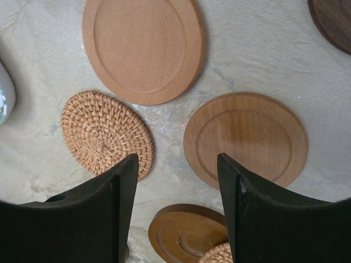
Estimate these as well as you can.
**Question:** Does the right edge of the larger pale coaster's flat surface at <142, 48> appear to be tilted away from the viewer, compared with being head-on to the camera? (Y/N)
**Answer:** N

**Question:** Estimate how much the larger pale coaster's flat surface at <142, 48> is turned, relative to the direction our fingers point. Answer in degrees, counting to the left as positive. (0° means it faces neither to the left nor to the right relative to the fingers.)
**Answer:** 19

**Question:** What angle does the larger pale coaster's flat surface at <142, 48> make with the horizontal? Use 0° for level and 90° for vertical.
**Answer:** 0 degrees

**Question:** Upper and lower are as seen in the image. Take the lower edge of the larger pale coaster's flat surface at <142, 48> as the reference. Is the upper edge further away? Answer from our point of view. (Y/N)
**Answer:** N

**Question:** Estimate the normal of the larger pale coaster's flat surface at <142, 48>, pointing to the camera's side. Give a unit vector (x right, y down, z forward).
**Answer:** (-0.32, 0.46, -0.83)

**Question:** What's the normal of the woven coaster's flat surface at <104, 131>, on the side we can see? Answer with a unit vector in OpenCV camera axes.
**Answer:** (-0.32, 0.46, -0.83)

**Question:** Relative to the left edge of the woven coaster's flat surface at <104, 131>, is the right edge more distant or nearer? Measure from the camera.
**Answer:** nearer

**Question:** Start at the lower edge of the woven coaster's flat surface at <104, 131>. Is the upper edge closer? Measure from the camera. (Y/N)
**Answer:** Y

